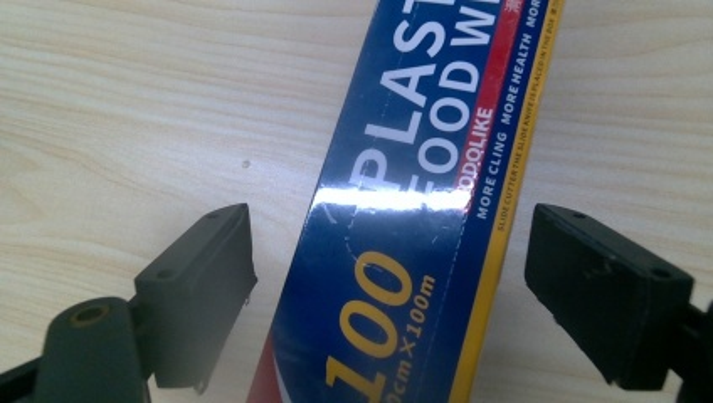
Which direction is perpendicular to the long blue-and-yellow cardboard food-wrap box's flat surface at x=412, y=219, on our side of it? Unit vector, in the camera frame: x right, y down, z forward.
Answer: x=-0.14, y=-0.16, z=-0.98
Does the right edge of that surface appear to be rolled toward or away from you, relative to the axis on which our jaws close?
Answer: toward
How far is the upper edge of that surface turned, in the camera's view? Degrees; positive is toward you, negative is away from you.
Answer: -6
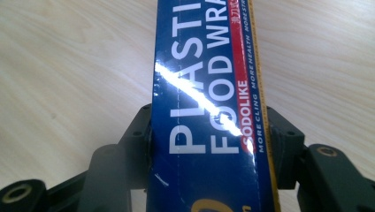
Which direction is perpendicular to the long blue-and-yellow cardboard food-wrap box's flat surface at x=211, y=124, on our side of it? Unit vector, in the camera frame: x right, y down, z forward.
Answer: x=-0.18, y=-0.32, z=-0.93
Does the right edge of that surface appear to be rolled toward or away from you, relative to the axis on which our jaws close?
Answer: toward
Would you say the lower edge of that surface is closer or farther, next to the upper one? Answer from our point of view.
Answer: closer
